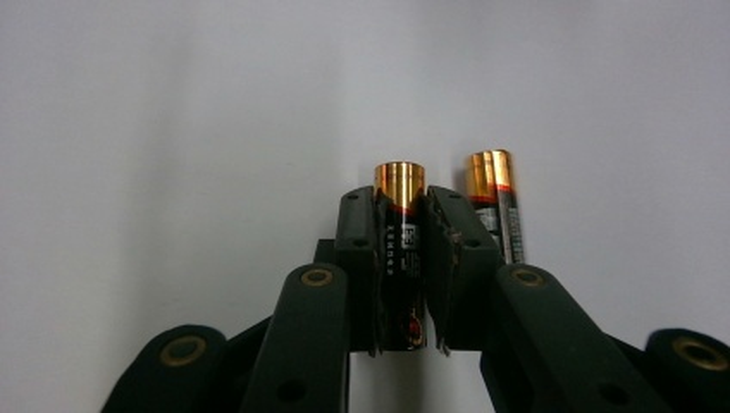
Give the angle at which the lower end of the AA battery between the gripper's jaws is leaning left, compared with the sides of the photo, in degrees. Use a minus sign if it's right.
-2
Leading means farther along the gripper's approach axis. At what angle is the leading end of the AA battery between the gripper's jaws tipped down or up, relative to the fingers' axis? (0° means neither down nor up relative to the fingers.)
up by 65°
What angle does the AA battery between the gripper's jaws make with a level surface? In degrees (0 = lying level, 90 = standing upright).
7°
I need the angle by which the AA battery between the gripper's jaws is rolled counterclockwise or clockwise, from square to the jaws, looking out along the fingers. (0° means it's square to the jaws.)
counterclockwise by 2°
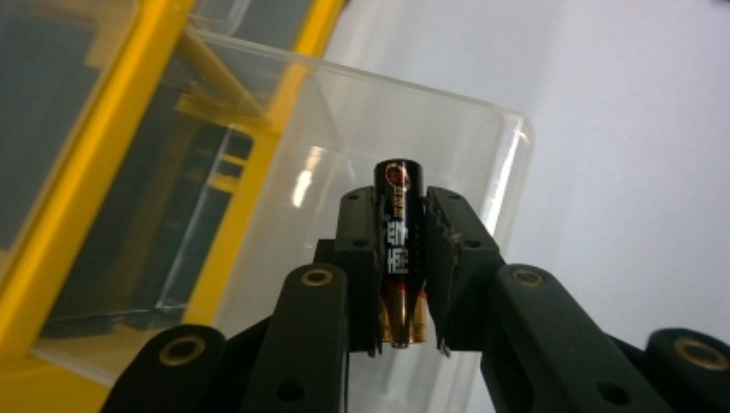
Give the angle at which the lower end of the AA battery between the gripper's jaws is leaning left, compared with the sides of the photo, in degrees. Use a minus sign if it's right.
-2
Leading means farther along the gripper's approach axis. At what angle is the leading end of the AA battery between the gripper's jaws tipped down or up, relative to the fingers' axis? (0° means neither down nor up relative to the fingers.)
up by 54°
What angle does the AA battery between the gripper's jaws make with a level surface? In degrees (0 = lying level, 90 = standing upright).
6°
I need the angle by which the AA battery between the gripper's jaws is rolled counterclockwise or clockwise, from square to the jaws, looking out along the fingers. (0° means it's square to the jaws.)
0°
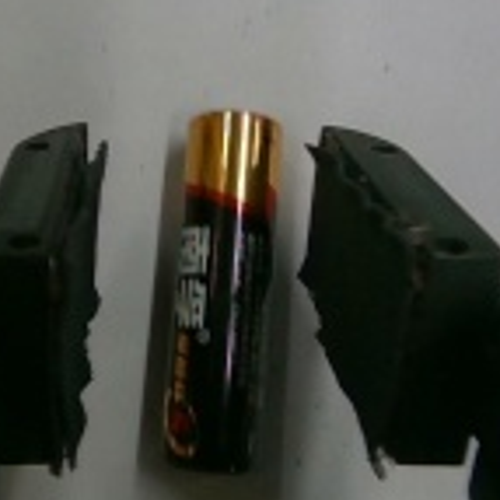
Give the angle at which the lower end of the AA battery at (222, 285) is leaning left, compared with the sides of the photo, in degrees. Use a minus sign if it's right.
4
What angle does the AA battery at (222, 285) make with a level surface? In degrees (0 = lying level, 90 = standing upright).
3°
